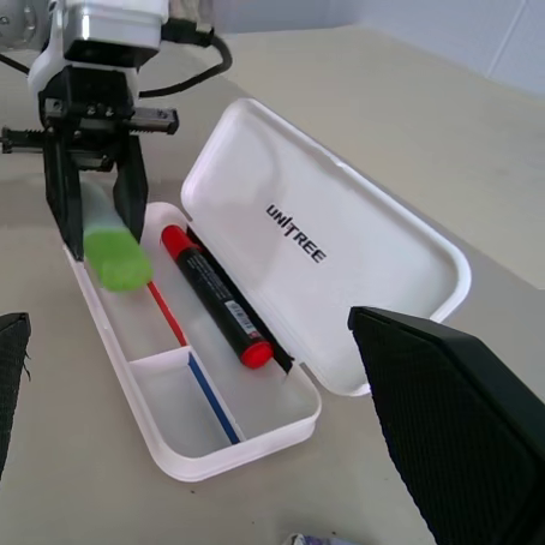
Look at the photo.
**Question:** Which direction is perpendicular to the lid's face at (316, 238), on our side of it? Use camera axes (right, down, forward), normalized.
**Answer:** (-0.62, -0.12, -0.77)

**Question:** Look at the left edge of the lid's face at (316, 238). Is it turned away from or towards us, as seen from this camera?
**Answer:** away

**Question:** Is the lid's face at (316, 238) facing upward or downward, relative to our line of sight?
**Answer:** up

